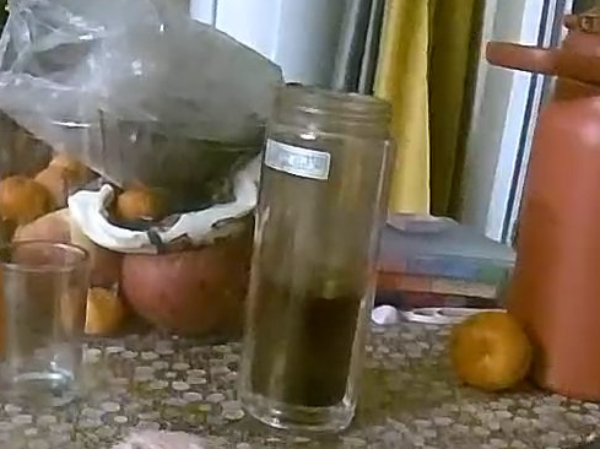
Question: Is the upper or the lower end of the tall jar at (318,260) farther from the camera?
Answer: lower

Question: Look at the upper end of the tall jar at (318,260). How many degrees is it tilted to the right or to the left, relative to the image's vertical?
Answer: 7° right

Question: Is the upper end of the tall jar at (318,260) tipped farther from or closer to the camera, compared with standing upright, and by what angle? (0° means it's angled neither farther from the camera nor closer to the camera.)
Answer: 3° closer

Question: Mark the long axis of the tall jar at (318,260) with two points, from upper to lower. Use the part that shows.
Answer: (337,88) and (296,433)

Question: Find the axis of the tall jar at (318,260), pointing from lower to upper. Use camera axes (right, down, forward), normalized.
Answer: x=0.11, y=-0.95, z=-0.28

